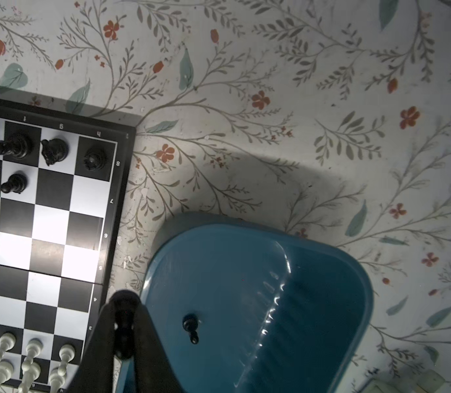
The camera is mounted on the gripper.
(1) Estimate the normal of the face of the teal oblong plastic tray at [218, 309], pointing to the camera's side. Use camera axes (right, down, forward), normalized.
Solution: [0.36, 0.24, -0.90]
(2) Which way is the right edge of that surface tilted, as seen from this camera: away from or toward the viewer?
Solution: away
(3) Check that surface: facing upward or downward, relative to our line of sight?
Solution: down
